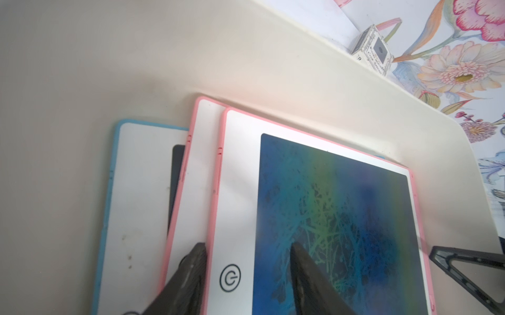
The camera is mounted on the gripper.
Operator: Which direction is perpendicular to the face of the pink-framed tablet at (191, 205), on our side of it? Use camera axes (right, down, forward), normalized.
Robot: (0.40, -0.23, -0.89)
